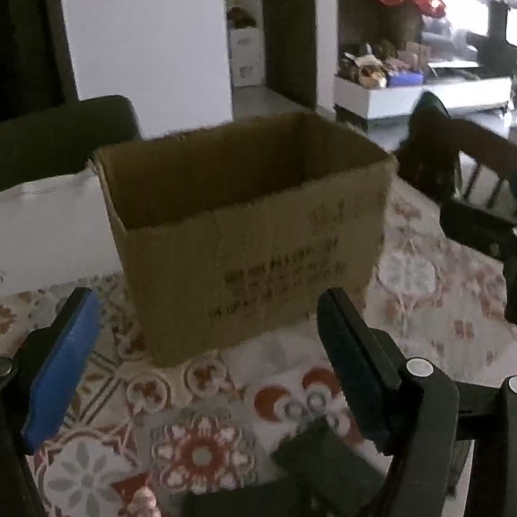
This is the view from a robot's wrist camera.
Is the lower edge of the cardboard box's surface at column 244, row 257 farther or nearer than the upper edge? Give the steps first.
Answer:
Normal (right, down, forward): [0.44, 0.61, -0.66]
Result: farther
